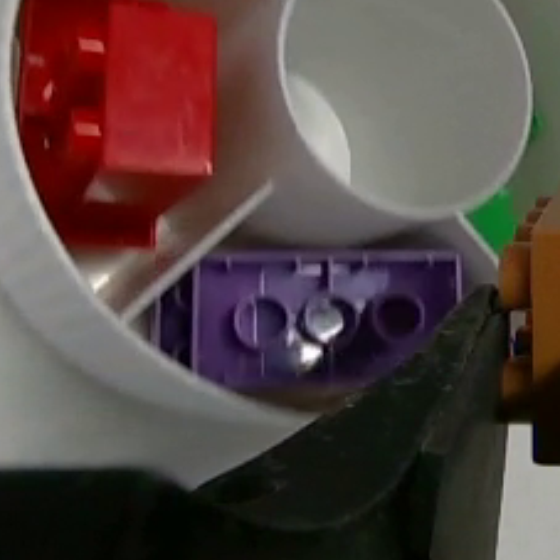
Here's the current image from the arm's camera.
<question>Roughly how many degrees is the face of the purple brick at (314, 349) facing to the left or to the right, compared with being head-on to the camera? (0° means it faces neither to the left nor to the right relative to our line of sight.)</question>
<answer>3 deg to the right</answer>
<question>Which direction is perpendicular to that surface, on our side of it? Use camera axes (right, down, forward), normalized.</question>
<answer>(0.02, -0.04, -1.00)</answer>
